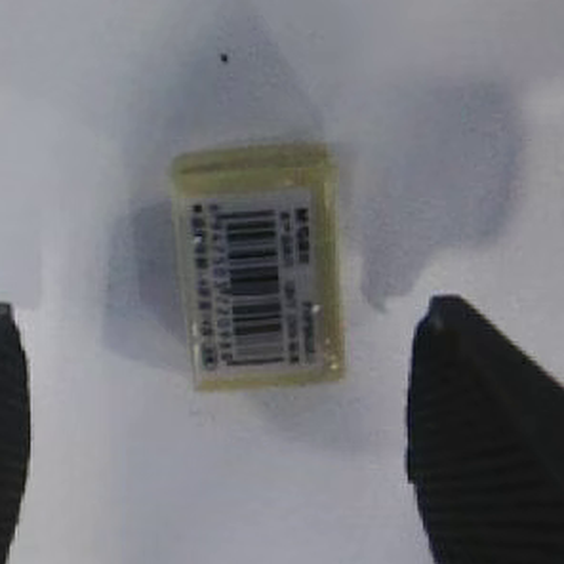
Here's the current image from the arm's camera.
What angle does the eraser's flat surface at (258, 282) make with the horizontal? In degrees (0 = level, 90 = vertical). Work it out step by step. Normal (right, down, forward): [0.04, 0.37, -0.93]
Up: [0.05, 0.38, -0.93]
Result: 1°
